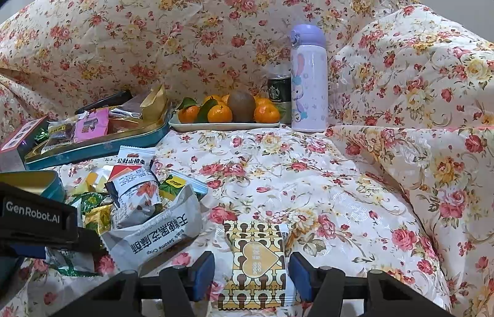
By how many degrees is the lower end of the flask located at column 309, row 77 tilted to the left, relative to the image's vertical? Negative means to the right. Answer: -2
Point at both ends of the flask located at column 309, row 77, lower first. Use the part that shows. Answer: column 310, row 132 and column 306, row 24
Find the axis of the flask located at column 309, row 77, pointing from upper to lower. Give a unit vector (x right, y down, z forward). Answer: [0.04, 0.98, 0.21]
